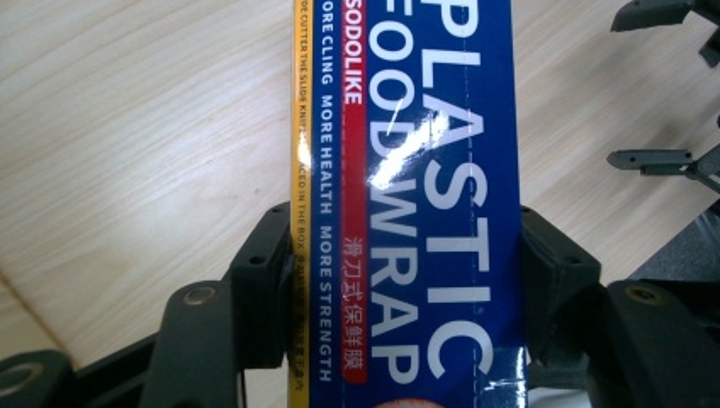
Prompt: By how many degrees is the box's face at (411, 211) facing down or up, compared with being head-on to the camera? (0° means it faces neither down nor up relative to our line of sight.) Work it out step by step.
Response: Normal (right, down, forward): [0.06, -0.11, -0.99]
Result: 5° up

